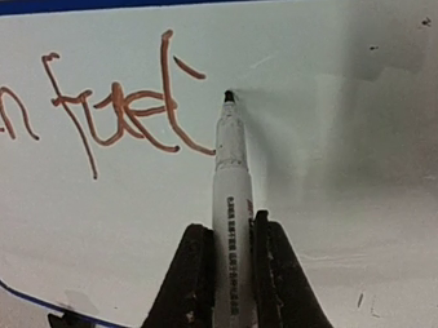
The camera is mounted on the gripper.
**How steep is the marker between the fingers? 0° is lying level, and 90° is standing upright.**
28°.

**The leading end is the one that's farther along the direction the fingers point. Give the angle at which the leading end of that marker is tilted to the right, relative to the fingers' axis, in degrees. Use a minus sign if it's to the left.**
0

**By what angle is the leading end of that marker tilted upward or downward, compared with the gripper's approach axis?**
4° down.

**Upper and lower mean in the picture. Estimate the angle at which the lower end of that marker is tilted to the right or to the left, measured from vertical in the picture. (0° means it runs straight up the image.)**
1° right.

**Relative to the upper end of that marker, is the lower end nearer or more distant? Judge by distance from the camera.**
Nearer.

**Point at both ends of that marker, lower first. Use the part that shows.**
(x=234, y=327) and (x=230, y=90)

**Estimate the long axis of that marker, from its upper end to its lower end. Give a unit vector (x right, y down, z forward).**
[-0.02, 0.65, -0.76]

